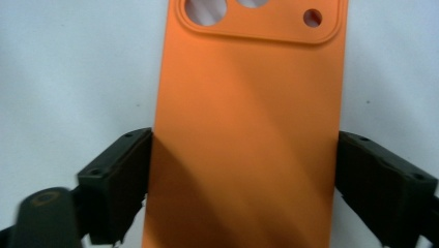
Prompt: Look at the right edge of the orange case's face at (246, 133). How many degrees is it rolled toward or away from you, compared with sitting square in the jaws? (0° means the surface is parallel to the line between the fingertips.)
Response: 1 degree toward me

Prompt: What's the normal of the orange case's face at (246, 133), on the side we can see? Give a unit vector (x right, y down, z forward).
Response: [-0.02, -0.02, -1.00]

